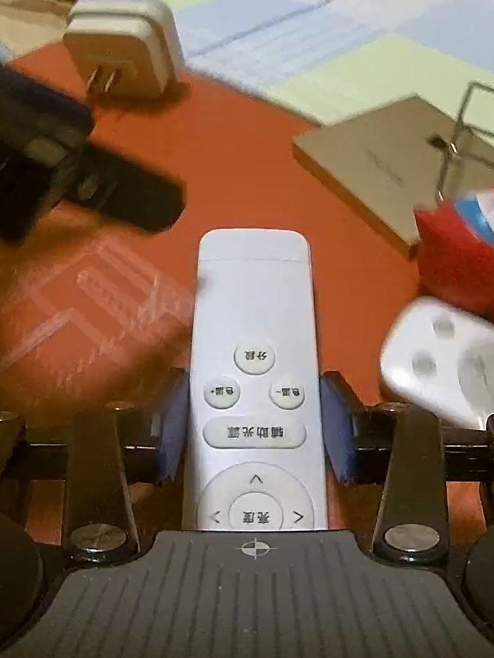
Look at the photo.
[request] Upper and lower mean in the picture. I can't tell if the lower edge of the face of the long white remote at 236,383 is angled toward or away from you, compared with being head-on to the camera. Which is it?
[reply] Toward
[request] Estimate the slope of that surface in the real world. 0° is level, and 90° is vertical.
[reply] 3 degrees
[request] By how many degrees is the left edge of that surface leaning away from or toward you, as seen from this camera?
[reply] Away by 3 degrees
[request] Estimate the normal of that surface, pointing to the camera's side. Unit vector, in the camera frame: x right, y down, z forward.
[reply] [-0.02, -0.54, -0.84]
